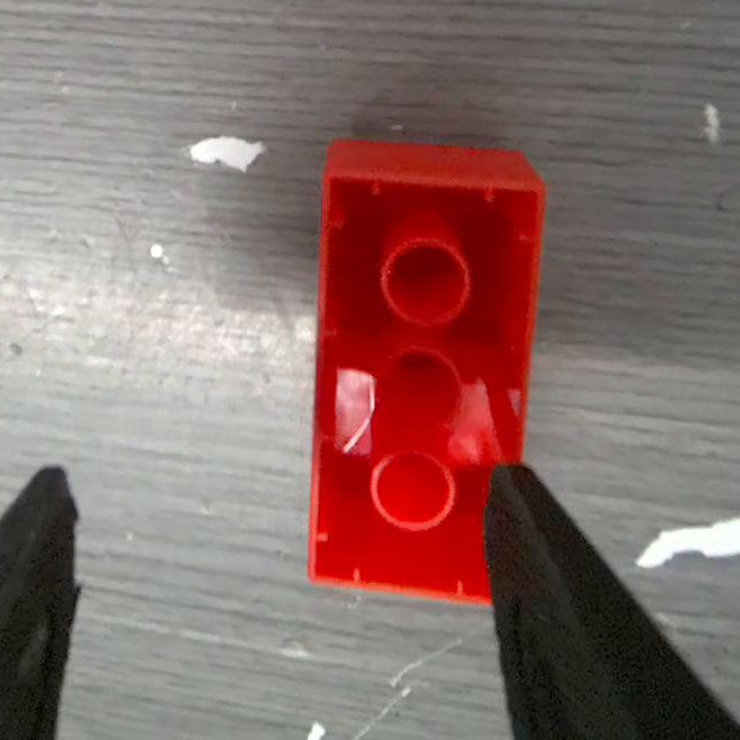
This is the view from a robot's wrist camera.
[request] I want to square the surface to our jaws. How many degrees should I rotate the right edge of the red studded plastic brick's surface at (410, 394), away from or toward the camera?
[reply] Turn it away from the camera by 7 degrees
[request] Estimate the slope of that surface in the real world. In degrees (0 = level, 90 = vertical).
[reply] 3 degrees
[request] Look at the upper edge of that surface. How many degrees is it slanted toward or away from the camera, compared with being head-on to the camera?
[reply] Toward by 29 degrees
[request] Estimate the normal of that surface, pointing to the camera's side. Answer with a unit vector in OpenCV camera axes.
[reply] [-0.02, 0.46, -0.89]
